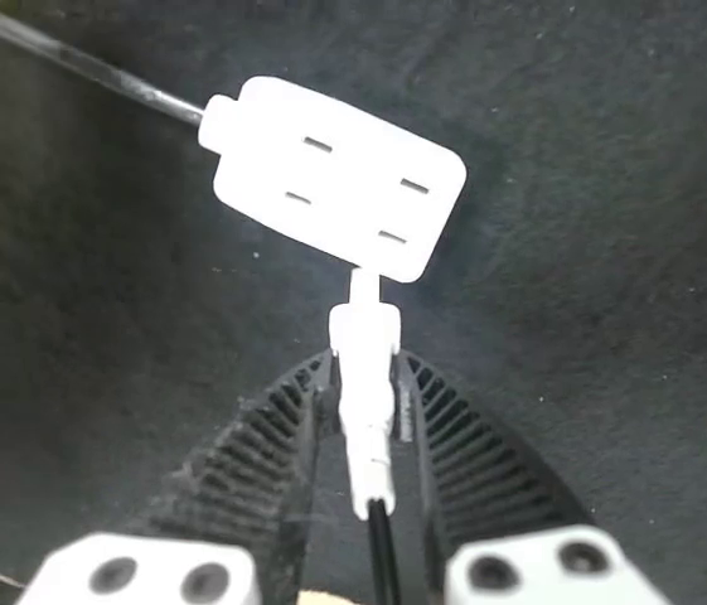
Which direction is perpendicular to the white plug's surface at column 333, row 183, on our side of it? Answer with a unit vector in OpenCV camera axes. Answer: x=-0.15, y=0.31, z=-0.94
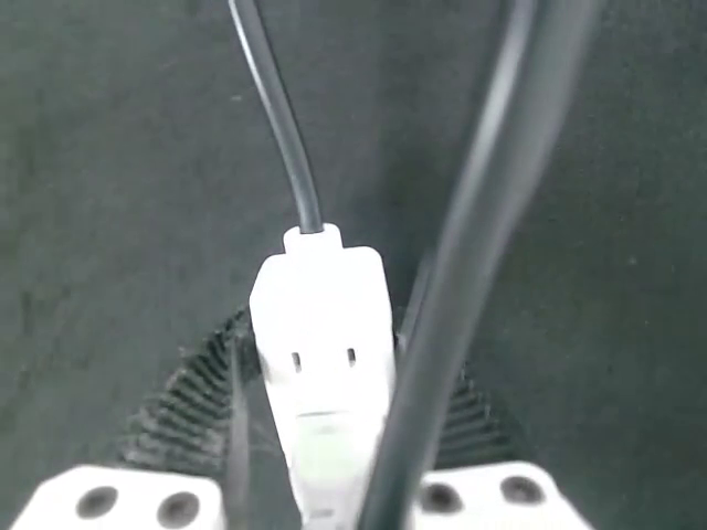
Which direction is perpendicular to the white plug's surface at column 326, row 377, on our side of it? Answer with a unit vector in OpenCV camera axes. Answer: x=-0.07, y=0.10, z=-0.99
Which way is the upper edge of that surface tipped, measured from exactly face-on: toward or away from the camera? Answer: Toward
